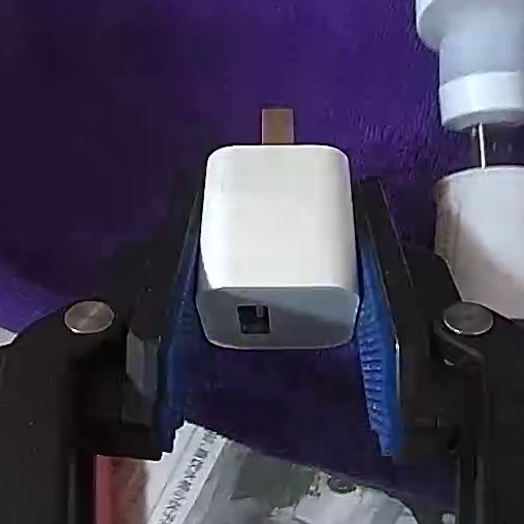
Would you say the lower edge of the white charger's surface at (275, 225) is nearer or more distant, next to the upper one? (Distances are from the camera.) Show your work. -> Normal (right, down, forward): [-0.12, -0.33, -0.94]
Result: nearer
